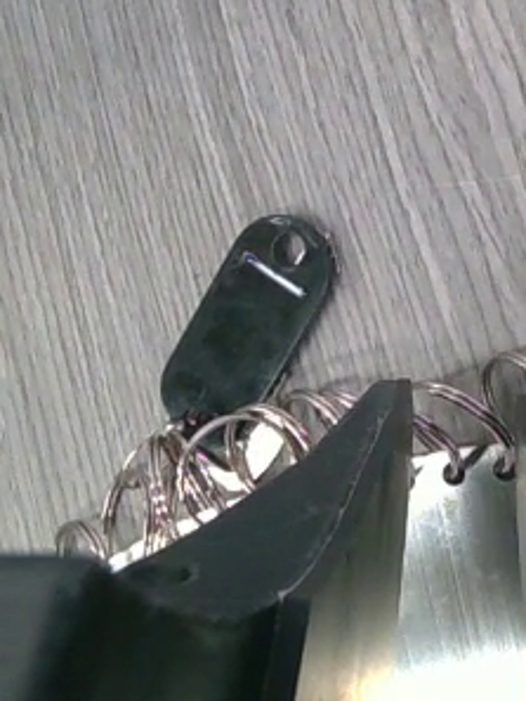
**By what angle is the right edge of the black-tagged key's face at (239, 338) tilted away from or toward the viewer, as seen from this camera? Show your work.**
Normal (right, down, forward): x=-0.50, y=-0.04, z=-0.86
Result: 31° toward the viewer

